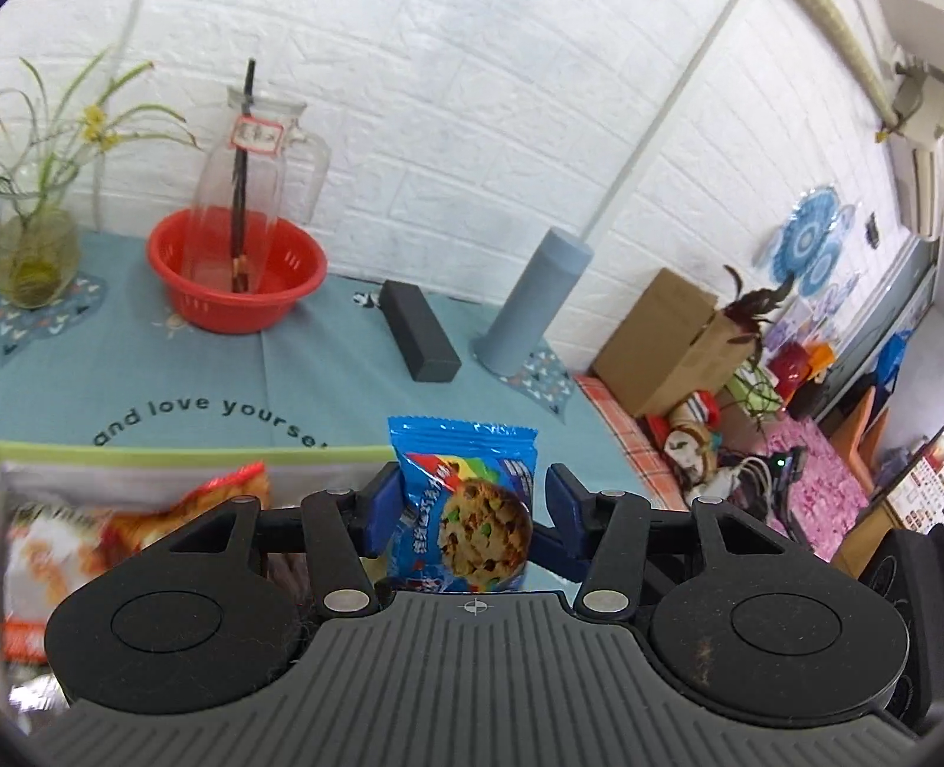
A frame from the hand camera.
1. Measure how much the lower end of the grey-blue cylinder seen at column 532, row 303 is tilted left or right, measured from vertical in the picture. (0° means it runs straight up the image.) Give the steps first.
Ends: lower column 492, row 371; upper column 573, row 235
Result: 31 degrees left
